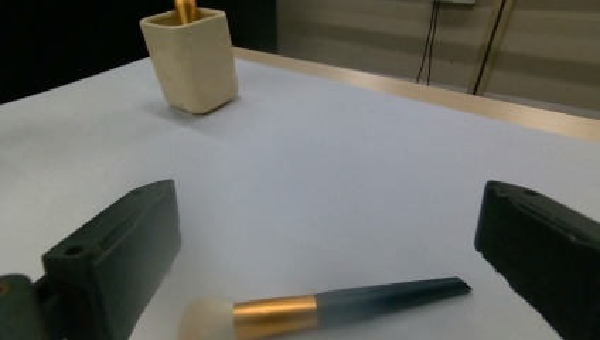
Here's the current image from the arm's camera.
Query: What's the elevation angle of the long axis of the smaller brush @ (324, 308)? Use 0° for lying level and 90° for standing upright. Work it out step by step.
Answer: Ends: right (470, 288); left (180, 327)
Axis, left to right (right, down, forward): [0.99, -0.06, 0.16]
Up: [-0.05, -0.78, -0.62]
Result: 6°
